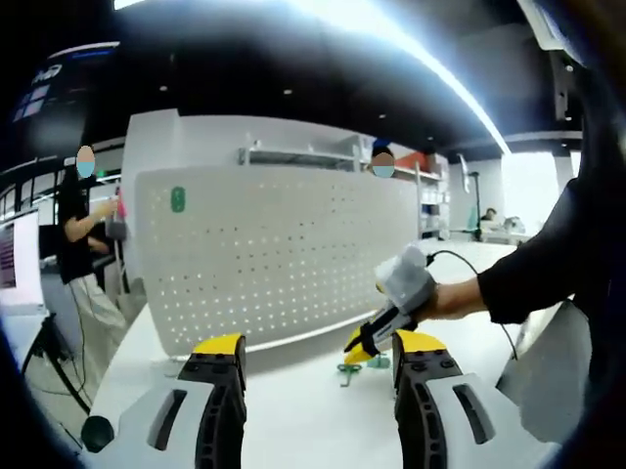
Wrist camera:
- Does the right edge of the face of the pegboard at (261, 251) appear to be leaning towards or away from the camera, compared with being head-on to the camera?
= Away from the camera
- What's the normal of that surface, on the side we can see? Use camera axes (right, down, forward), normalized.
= [0.46, 0.07, -0.89]
